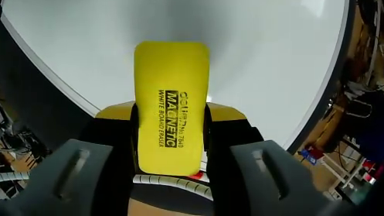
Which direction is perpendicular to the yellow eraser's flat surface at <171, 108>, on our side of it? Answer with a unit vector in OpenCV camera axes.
x=0.11, y=0.34, z=-0.94

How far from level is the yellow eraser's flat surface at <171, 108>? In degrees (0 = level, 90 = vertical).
7 degrees

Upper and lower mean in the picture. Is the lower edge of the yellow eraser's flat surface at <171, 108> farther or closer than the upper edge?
Farther

